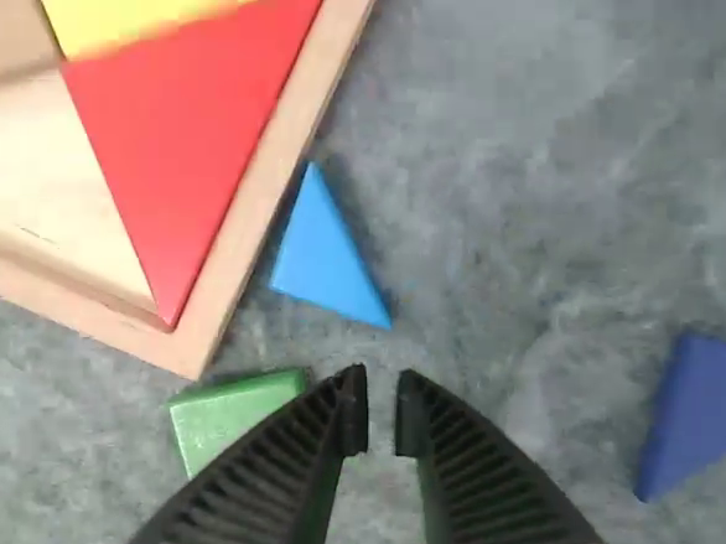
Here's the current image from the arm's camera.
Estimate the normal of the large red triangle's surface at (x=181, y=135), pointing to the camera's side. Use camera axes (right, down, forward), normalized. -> [-0.03, 0.06, -1.00]
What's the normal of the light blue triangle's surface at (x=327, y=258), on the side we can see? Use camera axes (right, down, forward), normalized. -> [-0.03, 0.13, -0.99]
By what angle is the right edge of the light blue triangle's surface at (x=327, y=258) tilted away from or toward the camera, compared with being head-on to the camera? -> 6° toward.
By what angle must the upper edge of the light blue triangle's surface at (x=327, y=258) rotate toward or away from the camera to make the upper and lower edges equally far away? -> Turn it 6° away from the camera.
